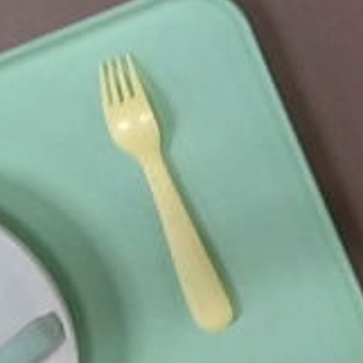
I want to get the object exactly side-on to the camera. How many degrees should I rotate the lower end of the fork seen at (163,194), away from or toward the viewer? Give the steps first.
Ends: lower (220,328); upper (108,60)
Axis, upper to lower (right, down, forward): x=0.38, y=0.91, z=0.15
Result: turn it 9 degrees toward the viewer

